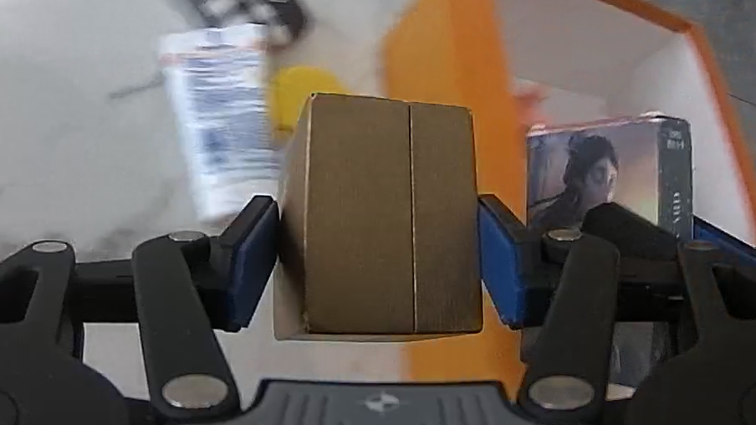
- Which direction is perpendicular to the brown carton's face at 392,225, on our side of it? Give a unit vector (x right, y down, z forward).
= (0.23, -0.21, -0.95)
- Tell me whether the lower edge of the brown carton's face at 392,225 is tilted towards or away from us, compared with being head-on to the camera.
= Towards us
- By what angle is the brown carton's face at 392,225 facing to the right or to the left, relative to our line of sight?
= To the right by 15 deg
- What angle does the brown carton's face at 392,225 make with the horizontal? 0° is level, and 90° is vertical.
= 17 deg
